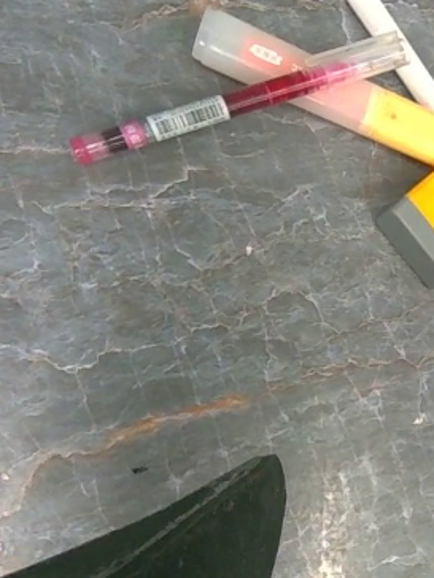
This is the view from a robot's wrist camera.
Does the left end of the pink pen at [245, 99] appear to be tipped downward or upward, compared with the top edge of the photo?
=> Down.
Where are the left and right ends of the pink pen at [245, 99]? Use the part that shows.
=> [73, 156] and [405, 46]
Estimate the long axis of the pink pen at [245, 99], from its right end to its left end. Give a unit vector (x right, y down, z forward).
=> [-0.90, 0.42, -0.06]
